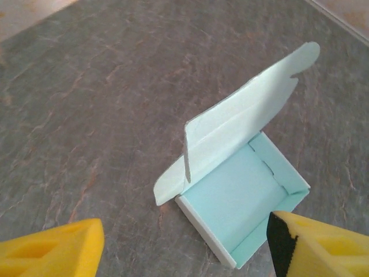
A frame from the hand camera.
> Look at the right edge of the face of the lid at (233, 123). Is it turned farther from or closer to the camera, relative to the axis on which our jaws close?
Farther from the camera
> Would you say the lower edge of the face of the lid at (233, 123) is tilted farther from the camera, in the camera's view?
Yes
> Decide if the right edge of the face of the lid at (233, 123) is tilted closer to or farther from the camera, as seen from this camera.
Farther from the camera
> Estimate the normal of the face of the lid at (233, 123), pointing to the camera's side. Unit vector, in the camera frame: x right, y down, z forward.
[0.64, 0.67, -0.38]
